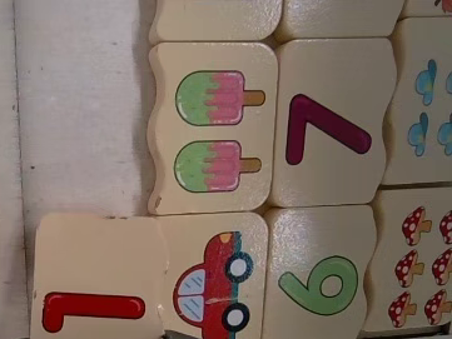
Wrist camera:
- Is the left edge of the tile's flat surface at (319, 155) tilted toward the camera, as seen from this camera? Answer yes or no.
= yes
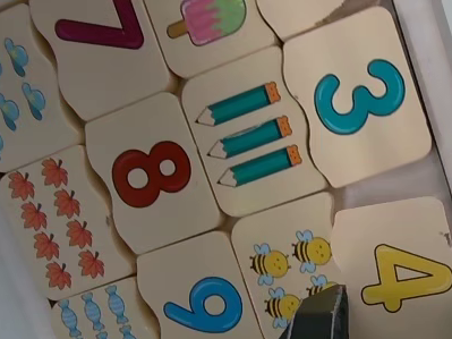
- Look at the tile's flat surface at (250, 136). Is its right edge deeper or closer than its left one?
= closer
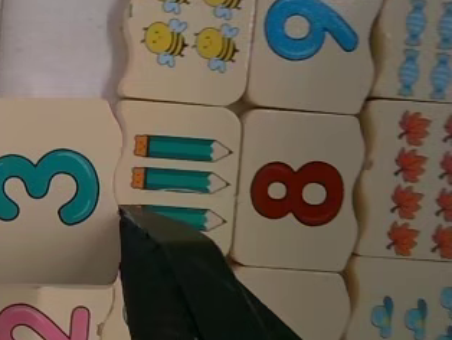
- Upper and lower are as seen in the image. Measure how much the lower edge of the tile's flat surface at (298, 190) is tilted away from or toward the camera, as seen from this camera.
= 5° away from the camera
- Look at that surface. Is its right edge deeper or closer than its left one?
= deeper
